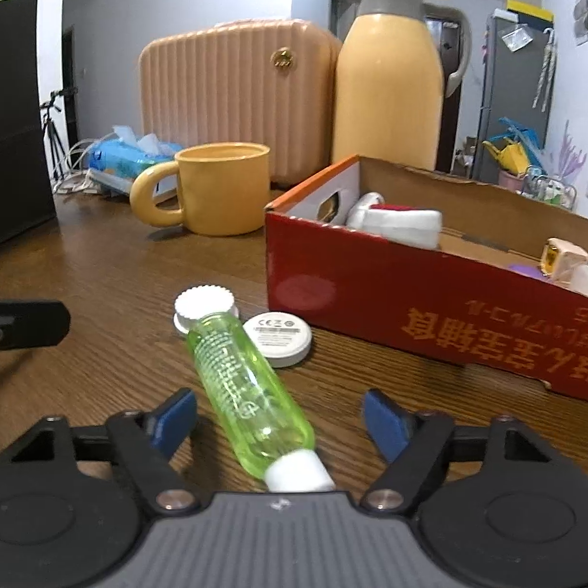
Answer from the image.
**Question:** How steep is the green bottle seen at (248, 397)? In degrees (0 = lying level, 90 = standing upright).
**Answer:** 2 deg

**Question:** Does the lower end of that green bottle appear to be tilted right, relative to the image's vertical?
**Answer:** Yes

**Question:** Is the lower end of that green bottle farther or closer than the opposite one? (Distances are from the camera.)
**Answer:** Closer

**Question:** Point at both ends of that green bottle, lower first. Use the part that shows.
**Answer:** (312, 501) and (190, 288)

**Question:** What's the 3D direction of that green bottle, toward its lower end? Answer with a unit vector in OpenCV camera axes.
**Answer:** x=0.48, y=0.52, z=-0.71

